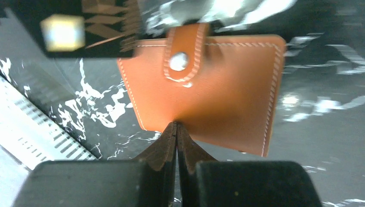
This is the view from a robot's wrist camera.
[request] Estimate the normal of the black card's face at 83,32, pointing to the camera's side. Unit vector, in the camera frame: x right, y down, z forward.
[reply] [0.43, 0.67, -0.61]
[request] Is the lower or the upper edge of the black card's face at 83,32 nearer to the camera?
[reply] the upper edge
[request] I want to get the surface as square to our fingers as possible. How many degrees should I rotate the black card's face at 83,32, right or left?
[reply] turn it left by 25 degrees
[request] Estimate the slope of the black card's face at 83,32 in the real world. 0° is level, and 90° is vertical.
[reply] 50 degrees
